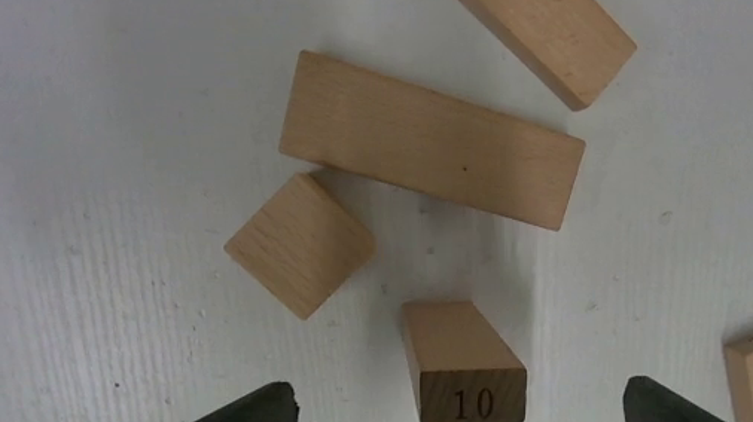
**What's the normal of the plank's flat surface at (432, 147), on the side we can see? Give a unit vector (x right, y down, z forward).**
x=0.01, y=0.05, z=-1.00

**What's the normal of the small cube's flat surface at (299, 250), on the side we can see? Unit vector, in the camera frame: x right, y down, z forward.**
x=0.00, y=0.06, z=-1.00

